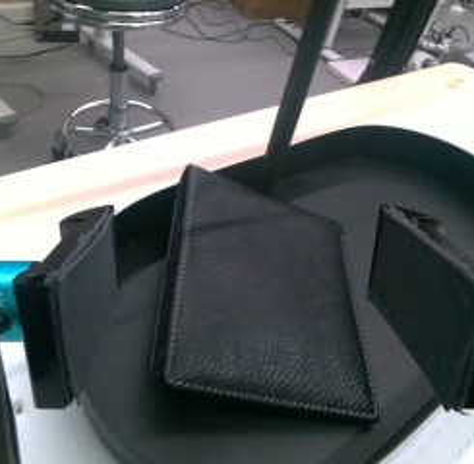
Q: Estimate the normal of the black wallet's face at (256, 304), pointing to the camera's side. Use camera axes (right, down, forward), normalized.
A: (0.43, -0.53, -0.73)
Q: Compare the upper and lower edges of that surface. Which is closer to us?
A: lower
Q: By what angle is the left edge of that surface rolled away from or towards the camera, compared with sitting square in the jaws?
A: 23° towards
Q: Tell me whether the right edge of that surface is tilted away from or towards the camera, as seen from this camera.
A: away
